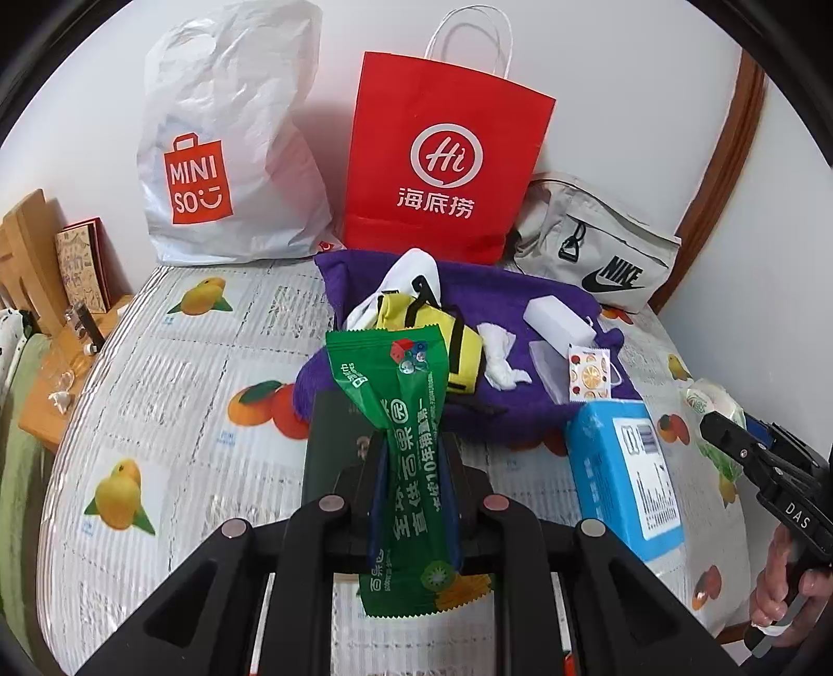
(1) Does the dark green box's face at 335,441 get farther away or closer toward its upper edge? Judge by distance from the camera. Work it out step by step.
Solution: Normal (right, down, forward): (0.13, -0.68, -0.72)
Result: farther away
